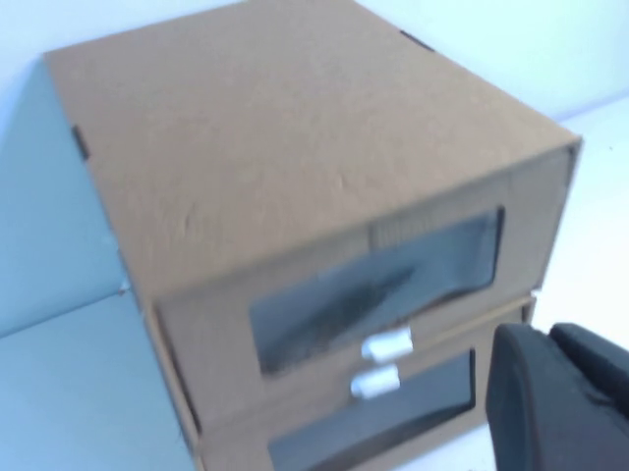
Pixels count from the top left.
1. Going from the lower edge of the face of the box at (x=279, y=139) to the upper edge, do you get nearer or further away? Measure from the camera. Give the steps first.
Normal (right, down, forward): (-0.07, -0.75, -0.66)
Result: further away
